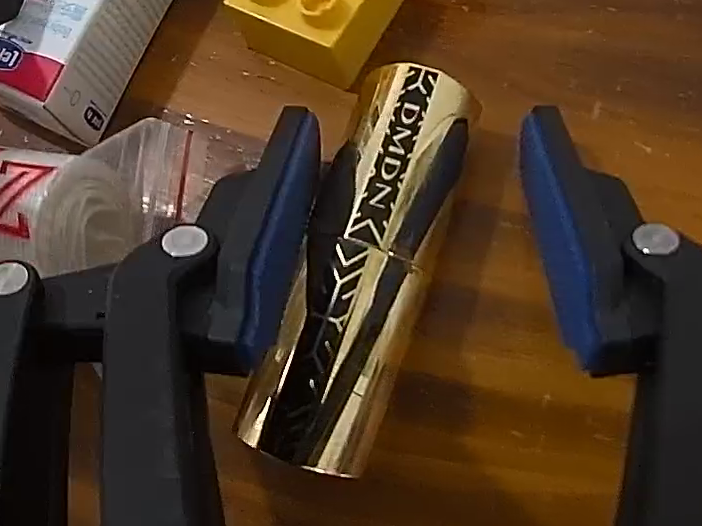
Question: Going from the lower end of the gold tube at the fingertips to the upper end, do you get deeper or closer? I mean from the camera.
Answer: Deeper.

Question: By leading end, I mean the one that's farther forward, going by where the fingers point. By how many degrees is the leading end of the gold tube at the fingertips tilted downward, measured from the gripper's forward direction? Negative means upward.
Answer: -37

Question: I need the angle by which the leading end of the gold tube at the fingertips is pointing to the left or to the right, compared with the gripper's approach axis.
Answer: 20° right.

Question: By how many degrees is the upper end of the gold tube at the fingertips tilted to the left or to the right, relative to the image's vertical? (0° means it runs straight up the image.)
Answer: 19° right.

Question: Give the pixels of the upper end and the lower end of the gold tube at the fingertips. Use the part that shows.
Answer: 430,68 and 296,464

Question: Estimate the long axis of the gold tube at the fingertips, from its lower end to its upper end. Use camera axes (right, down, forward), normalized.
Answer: [0.32, -0.93, 0.16]

